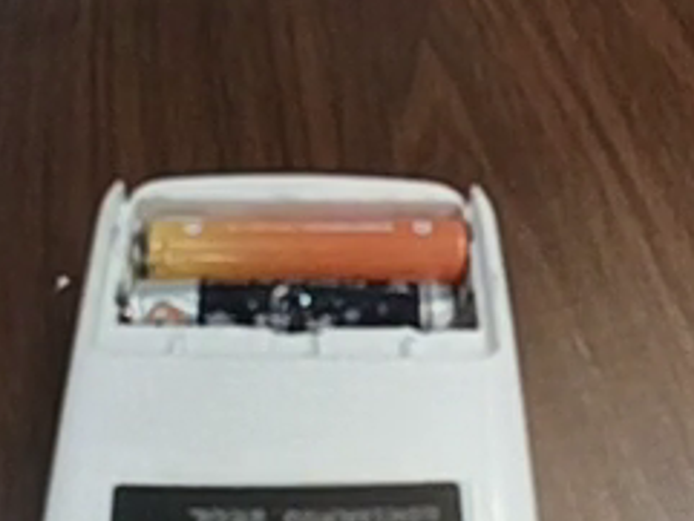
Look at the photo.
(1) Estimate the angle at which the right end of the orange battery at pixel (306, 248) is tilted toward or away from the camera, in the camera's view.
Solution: Away by 2 degrees
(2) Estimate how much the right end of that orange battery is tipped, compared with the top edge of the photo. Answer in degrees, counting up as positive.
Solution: 0
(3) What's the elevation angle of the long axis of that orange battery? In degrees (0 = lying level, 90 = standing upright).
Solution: 3 degrees
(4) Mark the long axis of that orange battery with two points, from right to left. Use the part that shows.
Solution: (467, 248) and (145, 247)
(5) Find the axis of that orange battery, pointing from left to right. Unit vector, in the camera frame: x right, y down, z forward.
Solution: x=1.00, y=0.00, z=0.07
